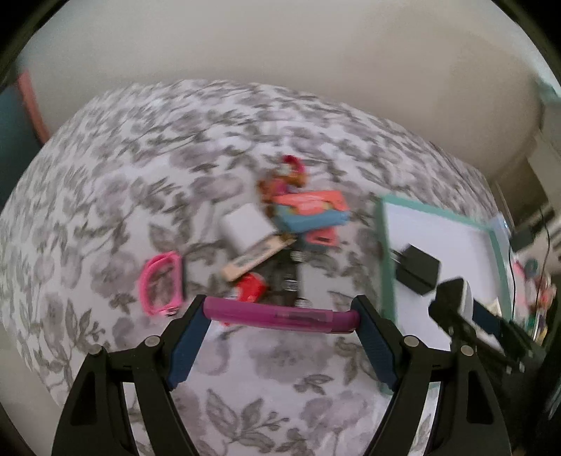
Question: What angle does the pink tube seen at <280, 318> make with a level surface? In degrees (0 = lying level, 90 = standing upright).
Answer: 5 deg

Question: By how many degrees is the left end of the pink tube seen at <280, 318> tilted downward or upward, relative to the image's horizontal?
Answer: 6 deg upward

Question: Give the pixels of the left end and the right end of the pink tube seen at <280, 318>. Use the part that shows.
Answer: <203, 306> and <359, 322>

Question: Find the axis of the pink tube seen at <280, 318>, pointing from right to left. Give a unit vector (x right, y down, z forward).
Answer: [-0.99, -0.10, 0.03]

